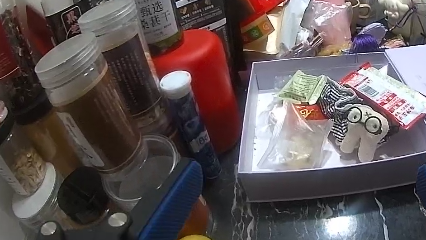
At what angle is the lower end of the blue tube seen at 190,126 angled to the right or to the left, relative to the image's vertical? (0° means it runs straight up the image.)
25° right
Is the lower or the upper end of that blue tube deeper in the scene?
lower
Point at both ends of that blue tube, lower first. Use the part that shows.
216,177 and 168,73
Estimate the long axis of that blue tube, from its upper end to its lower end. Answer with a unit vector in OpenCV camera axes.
x=0.29, y=0.73, z=0.62
